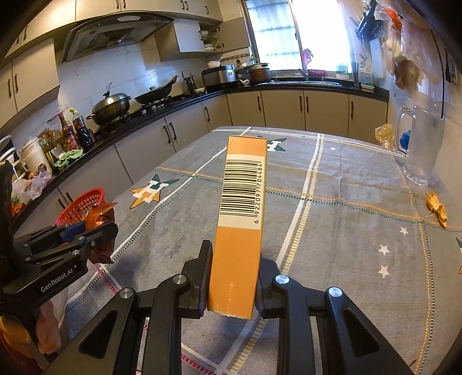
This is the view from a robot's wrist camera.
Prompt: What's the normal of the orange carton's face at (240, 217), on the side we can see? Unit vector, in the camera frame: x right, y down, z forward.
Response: x=-0.13, y=-0.34, z=-0.93

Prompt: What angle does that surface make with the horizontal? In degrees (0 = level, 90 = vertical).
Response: 34 degrees

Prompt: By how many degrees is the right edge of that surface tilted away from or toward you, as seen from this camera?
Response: toward me by 4 degrees

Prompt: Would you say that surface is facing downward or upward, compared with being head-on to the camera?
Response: upward

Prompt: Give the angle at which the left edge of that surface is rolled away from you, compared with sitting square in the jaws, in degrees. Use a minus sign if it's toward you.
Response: 9

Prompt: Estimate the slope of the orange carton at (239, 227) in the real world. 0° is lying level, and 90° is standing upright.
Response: 34 degrees

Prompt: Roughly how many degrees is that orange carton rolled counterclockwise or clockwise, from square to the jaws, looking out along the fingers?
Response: clockwise by 8 degrees

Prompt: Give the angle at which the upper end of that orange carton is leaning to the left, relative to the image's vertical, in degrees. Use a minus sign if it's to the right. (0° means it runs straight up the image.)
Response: -6

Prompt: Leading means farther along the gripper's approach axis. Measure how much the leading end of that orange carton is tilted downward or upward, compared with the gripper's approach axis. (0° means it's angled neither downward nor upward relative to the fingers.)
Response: upward by 60 degrees

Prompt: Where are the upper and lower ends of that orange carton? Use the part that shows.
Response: (248, 136) and (228, 317)

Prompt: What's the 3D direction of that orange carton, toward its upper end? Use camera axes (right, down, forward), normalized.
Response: x=0.11, y=-0.94, z=0.32

